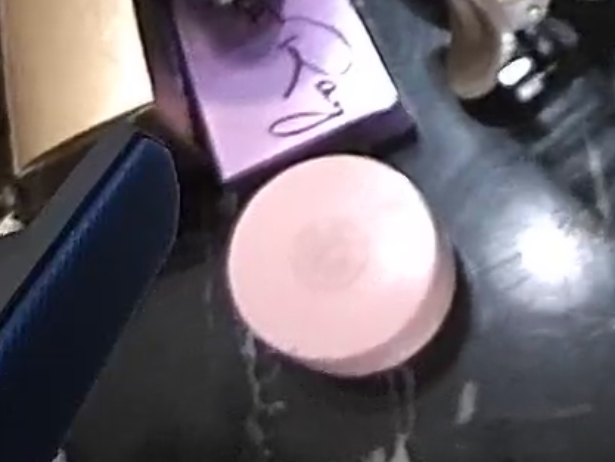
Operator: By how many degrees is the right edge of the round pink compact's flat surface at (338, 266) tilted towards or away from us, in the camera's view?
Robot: Towards us by 22°
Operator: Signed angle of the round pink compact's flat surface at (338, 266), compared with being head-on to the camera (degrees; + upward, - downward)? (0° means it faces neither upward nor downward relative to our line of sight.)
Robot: 19
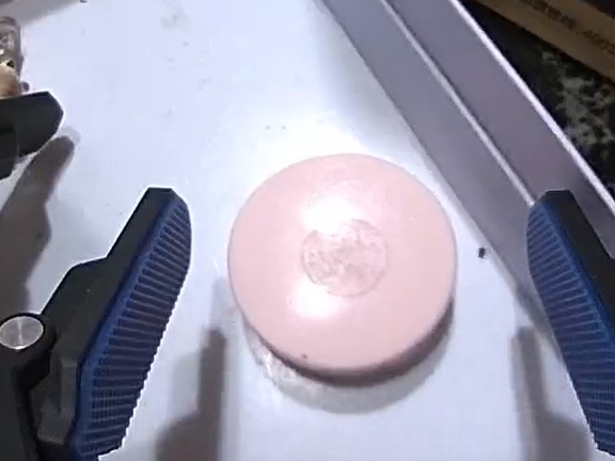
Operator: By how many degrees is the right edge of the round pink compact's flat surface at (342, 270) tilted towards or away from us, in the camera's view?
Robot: Towards us by 3°
